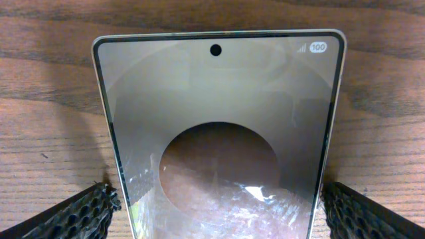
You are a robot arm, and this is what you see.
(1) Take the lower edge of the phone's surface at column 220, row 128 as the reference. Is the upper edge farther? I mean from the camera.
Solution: nope
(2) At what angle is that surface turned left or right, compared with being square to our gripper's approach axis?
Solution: 0°
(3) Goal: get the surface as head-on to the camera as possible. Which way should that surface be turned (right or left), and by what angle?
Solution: turn it 2° left
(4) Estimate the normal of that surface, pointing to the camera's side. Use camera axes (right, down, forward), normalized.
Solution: [-0.01, 0.36, -0.93]
